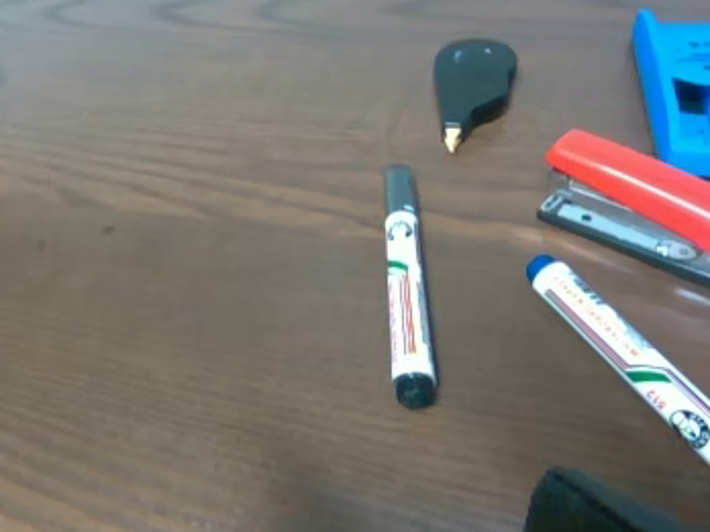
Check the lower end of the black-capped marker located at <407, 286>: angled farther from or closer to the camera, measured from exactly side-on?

Closer

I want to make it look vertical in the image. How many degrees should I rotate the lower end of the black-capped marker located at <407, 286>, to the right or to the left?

Turn it left by 5 deg

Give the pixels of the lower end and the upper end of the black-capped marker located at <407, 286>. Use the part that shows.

<417, 408> and <396, 165>

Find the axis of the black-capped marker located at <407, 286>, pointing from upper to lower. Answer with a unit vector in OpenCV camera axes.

[0.01, 0.70, -0.71]

